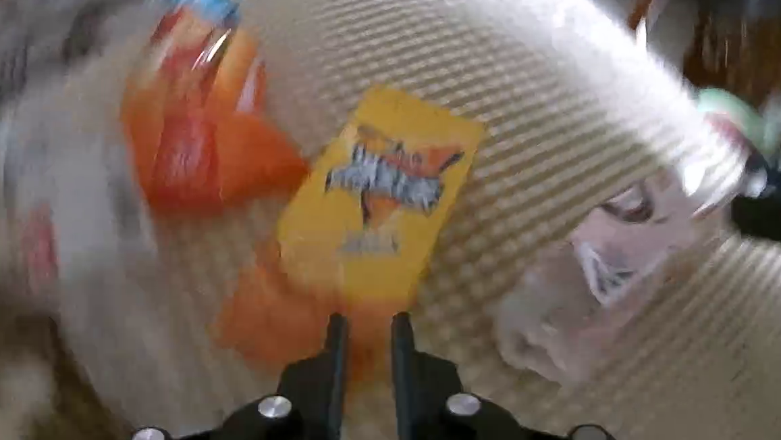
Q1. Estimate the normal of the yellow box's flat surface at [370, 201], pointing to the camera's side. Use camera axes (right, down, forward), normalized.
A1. x=0.12, y=-0.43, z=-0.90

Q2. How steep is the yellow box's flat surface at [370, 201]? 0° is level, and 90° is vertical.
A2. 2 degrees

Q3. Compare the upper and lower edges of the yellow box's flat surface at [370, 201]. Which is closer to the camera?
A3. The lower edge

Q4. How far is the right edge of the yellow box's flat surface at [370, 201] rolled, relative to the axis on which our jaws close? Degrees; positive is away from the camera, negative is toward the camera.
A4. 4

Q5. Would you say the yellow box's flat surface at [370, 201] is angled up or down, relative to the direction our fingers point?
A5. Up

